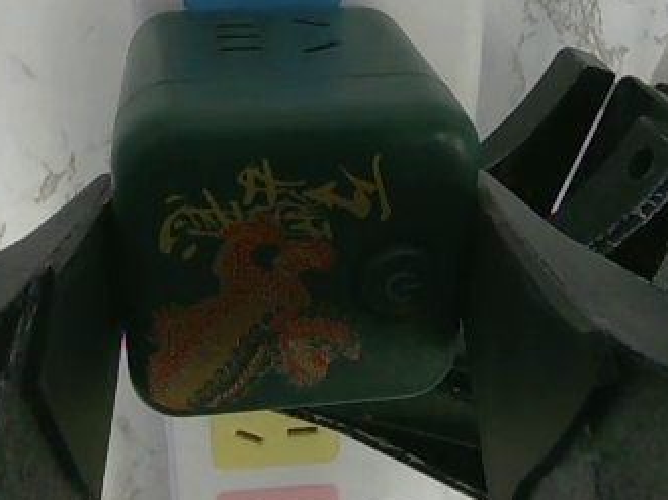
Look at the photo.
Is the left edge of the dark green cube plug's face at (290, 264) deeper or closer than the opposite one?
closer
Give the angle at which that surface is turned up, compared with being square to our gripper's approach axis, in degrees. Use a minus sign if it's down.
31
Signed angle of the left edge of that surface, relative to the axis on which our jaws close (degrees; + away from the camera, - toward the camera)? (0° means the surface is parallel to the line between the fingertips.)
-9
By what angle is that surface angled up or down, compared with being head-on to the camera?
down by 32°
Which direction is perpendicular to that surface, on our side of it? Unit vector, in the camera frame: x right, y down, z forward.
[0.18, 0.51, -0.84]
